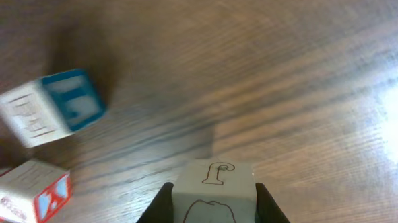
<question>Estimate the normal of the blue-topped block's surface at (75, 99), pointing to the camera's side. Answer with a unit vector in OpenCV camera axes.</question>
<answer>(0.89, -0.22, -0.39)</answer>
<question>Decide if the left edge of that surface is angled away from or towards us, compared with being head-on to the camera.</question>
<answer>Towards.</answer>
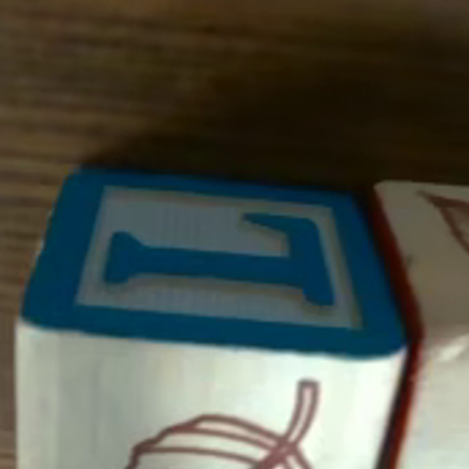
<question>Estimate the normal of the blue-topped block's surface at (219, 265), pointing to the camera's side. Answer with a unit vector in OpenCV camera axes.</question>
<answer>(0.10, -0.89, -0.45)</answer>
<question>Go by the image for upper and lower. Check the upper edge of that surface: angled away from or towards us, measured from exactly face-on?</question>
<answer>Away.</answer>
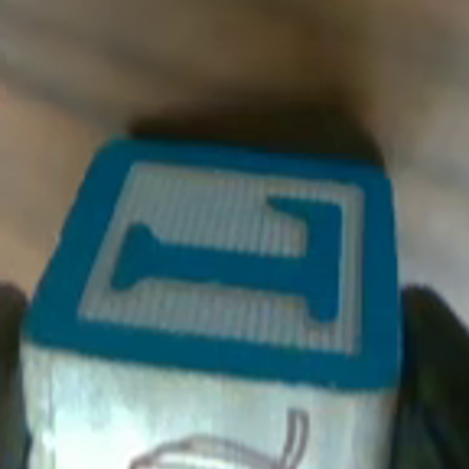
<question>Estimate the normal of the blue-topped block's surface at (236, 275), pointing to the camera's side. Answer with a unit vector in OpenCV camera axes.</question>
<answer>(0.06, -0.82, -0.58)</answer>
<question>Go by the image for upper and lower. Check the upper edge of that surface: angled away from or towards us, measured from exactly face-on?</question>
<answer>Away.</answer>
